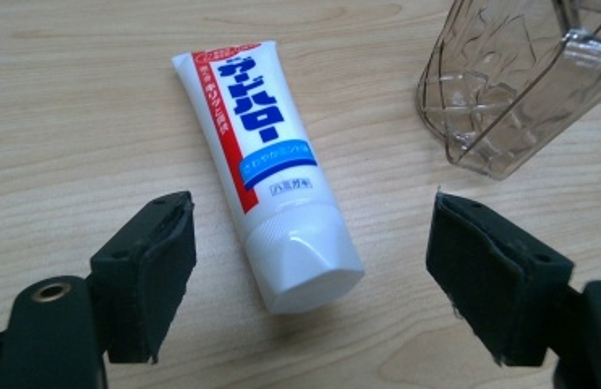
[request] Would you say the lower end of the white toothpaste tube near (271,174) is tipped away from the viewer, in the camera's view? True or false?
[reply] false
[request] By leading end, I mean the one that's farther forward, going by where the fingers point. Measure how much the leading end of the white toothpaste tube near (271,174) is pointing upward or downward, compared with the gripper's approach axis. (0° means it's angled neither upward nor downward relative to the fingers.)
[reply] upward by 36 degrees
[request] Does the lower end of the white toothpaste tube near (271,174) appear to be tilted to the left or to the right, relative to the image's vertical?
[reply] to the right
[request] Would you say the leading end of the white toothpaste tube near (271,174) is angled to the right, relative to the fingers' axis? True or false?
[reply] false
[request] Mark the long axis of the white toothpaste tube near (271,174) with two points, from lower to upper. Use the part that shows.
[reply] (319,304) and (221,37)
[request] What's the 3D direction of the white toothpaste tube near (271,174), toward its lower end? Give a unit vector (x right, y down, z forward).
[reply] [0.32, 0.77, -0.55]
